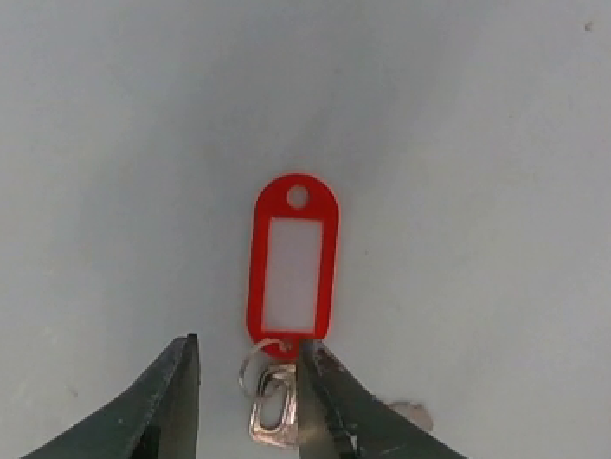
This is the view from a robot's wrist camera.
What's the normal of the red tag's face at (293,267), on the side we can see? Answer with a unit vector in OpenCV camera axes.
x=0.27, y=0.07, z=-0.96

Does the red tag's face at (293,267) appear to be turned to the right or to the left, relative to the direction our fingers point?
To the right

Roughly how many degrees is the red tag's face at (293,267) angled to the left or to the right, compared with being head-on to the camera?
To the right by 15°

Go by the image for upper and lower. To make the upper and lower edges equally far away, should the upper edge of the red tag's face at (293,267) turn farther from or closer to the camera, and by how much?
Turn it farther from the camera by 7°

